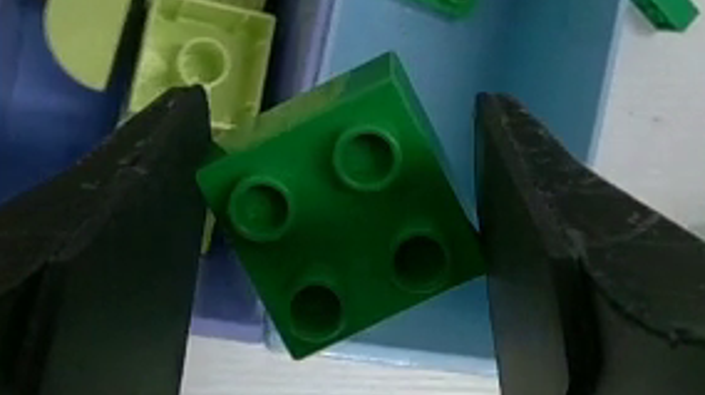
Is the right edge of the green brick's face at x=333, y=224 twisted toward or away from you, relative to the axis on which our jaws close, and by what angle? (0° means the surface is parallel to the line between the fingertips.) 0°.
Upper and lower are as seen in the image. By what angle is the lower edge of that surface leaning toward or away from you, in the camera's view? 18° away from me.
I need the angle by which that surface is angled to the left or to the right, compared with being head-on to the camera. 3° to the left.
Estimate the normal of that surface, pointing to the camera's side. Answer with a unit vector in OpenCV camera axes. [-0.03, 0.28, -0.96]
